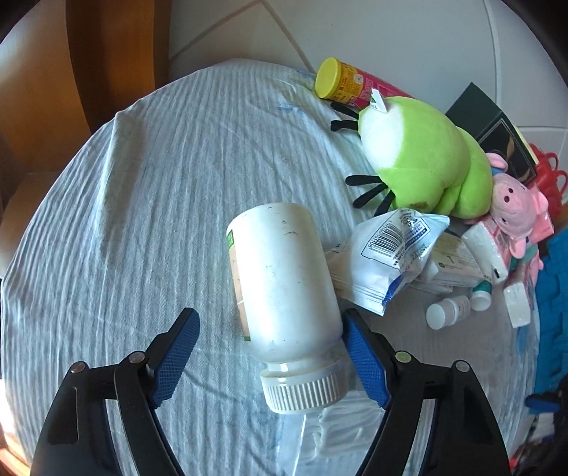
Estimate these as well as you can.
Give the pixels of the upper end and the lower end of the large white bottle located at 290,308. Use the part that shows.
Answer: 263,204 and 315,410
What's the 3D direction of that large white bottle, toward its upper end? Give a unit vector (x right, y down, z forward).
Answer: x=-0.25, y=-0.93, z=0.26
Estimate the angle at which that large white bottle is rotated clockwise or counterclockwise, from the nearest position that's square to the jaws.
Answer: 16° CCW
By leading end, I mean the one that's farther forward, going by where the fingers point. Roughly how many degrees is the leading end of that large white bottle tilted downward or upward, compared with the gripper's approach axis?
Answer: 61° up
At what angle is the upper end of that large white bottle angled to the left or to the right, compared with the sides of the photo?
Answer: 14° left
